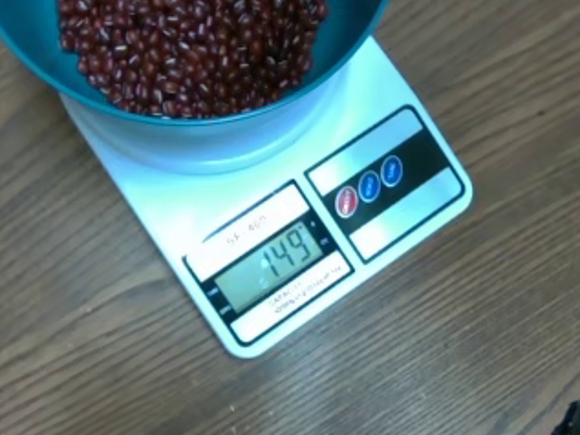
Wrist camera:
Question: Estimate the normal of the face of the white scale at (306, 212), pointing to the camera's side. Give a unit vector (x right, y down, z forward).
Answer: (0.15, -0.09, -0.98)

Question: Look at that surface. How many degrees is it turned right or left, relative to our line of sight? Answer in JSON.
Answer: {"direction": "right", "degrees": 10}

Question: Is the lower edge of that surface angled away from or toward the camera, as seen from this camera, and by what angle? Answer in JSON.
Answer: {"direction": "toward", "degrees": 6}

